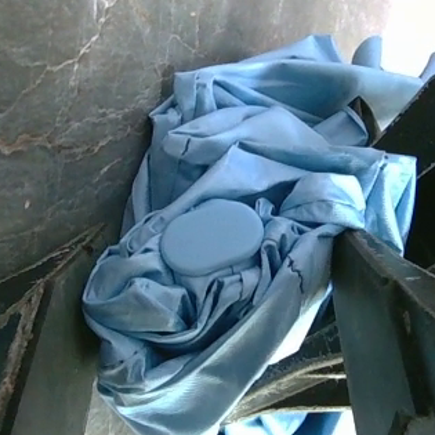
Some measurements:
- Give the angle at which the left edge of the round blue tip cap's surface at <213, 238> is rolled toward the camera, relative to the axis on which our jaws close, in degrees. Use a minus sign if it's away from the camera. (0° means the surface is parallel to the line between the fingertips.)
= 1
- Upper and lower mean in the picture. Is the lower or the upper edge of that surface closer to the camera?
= lower
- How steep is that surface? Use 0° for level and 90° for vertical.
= 83 deg
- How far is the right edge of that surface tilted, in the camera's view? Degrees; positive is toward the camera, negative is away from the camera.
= 0
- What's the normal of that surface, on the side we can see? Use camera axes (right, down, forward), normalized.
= x=0.01, y=-0.52, z=-0.85
